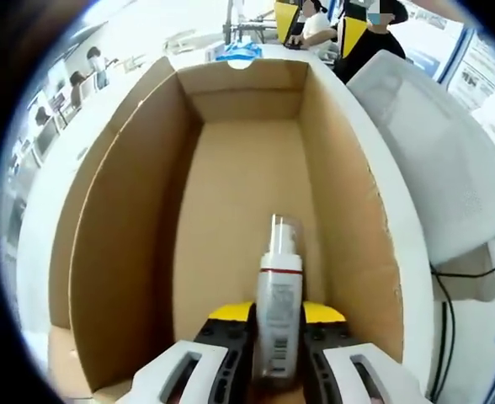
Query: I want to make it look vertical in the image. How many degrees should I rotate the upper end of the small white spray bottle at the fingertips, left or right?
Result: turn it left by 3 deg
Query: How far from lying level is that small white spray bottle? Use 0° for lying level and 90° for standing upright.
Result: 5 deg
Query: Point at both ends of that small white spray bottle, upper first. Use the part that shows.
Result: column 284, row 215 and column 273, row 388
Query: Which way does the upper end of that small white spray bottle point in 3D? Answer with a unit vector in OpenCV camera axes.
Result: [0.15, -0.81, 0.56]
